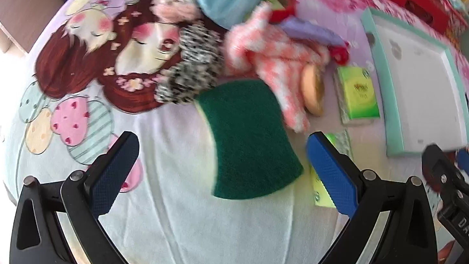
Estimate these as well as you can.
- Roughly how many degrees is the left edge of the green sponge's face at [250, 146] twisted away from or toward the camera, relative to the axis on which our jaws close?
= Toward by 2°.
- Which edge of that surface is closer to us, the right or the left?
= Left.
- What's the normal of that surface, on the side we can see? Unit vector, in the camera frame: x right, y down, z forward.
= (0.12, -0.20, -0.97)
